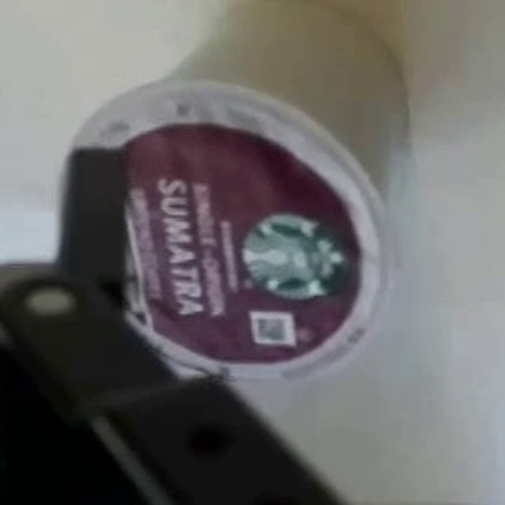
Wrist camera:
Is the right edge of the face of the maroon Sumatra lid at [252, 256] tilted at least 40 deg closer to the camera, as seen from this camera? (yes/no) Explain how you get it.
Normal (right, down, forward): [-0.26, 0.51, -0.82]
Result: no
